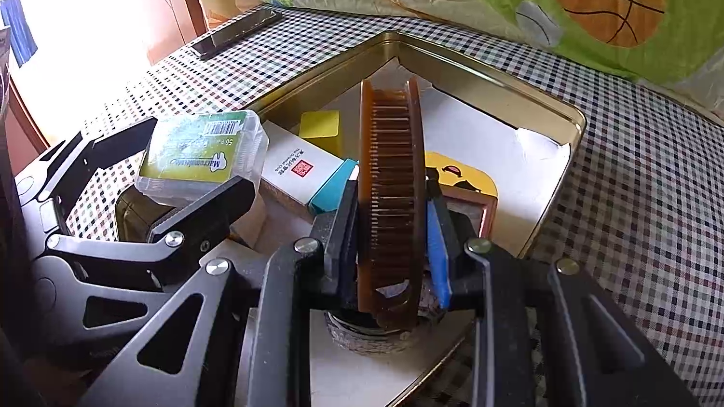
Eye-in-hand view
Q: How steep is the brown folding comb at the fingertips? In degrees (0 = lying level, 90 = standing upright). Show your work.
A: Ends: upper [393, 78]; lower [389, 329]
Axis, lower to upper (right, down, forward): (0.03, -1.00, 0.03)
Up: (-0.12, -0.52, -0.85)
Result: 29 deg
